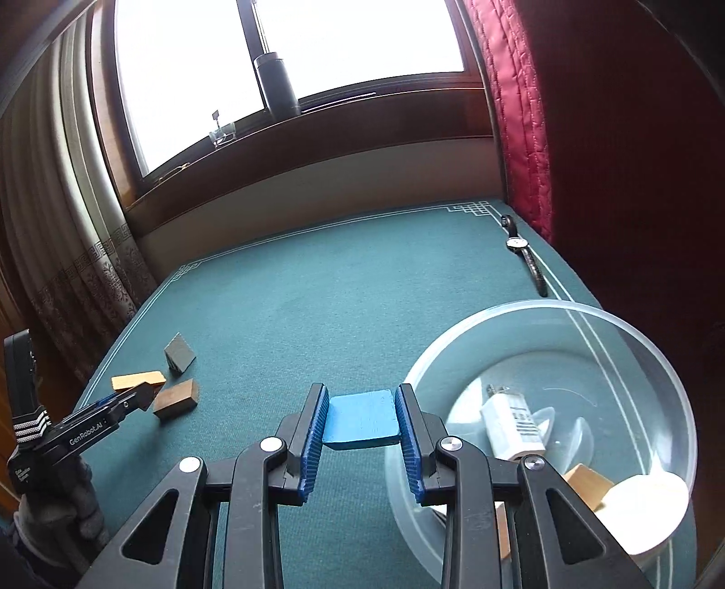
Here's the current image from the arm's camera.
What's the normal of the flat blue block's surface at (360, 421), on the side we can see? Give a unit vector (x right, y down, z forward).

[-0.14, -0.93, -0.35]

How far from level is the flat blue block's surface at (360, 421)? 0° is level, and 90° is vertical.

16°.

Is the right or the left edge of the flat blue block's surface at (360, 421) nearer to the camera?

Right.

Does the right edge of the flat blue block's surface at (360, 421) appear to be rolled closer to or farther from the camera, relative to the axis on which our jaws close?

Closer.

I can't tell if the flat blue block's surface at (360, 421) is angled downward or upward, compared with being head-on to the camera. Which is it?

Up.

